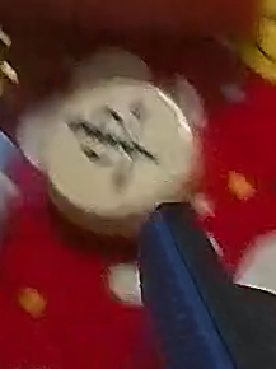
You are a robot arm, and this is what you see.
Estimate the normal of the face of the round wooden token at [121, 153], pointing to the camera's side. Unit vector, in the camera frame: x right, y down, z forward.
x=-0.15, y=-0.43, z=-0.89
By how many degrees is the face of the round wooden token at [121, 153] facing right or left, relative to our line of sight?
11° left
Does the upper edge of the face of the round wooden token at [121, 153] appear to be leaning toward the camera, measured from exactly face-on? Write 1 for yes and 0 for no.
0
